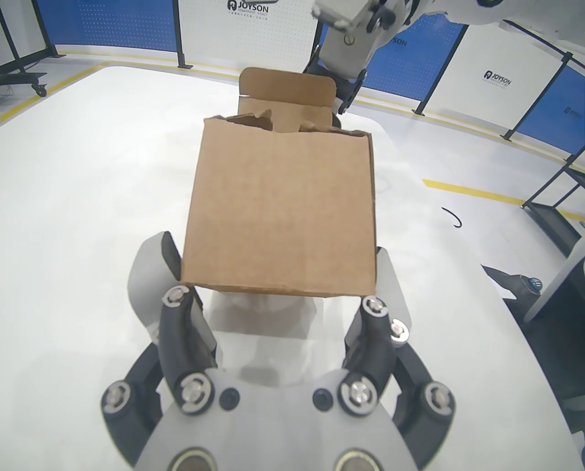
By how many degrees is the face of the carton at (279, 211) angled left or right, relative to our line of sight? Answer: Right by 1 degree.
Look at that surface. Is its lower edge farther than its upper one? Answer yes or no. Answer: No.
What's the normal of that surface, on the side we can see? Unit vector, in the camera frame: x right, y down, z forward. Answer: x=0.07, y=-0.24, z=-0.97
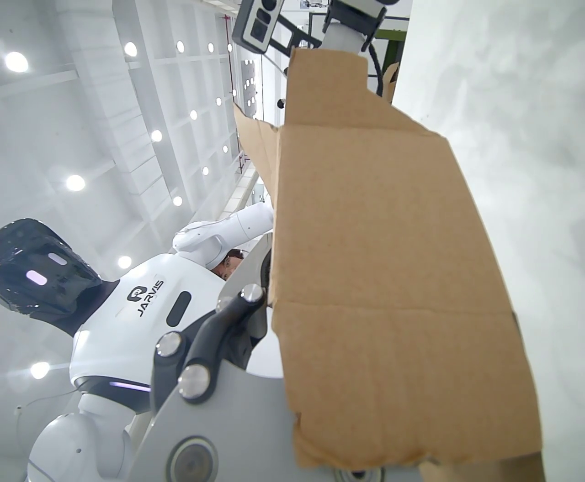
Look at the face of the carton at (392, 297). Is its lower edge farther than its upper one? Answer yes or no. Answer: No.
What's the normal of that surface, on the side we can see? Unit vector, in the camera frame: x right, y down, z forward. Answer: x=0.04, y=-0.41, z=-0.91
